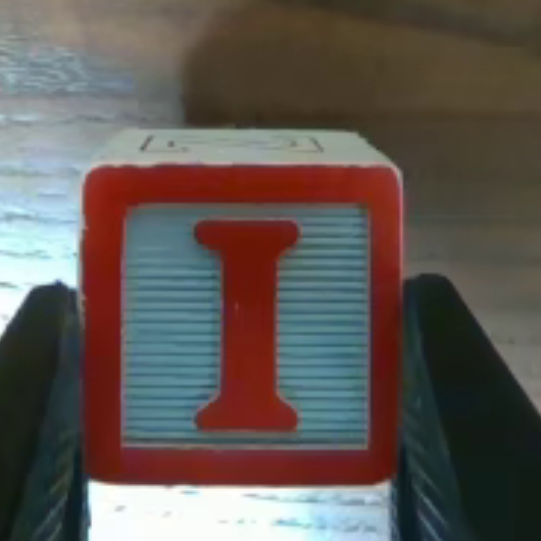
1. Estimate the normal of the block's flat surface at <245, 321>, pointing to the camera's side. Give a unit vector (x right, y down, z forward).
[0.06, 0.22, -0.97]
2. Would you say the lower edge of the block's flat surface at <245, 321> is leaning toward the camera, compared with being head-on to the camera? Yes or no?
No.
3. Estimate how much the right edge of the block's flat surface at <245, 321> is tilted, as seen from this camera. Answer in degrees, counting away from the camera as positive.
2
